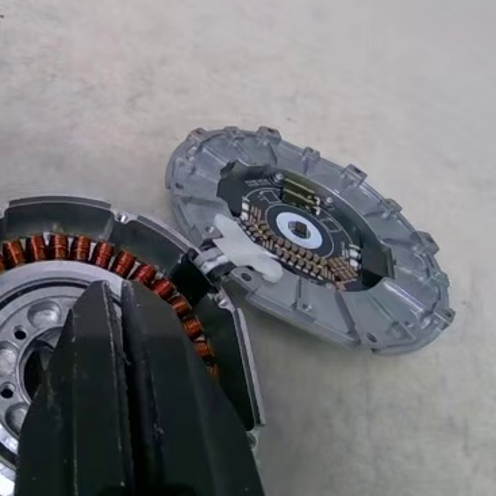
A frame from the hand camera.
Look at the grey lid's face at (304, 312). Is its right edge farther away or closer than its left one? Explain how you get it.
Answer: Normal (right, down, forward): (0.46, -0.65, -0.60)
Result: farther away
